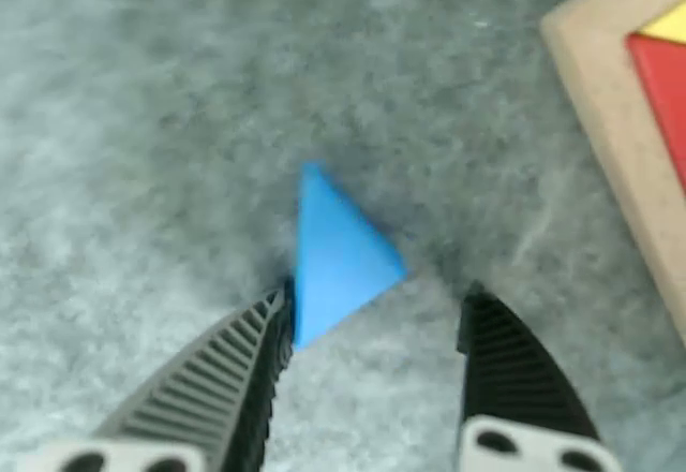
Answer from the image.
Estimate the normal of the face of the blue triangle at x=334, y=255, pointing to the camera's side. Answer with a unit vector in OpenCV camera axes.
x=0.08, y=0.27, z=-0.96
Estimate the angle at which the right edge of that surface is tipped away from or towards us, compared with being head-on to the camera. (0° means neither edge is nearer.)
away by 4 deg
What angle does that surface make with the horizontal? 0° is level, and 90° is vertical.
13 deg
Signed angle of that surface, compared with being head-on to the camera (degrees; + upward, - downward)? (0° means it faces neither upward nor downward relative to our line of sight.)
-18
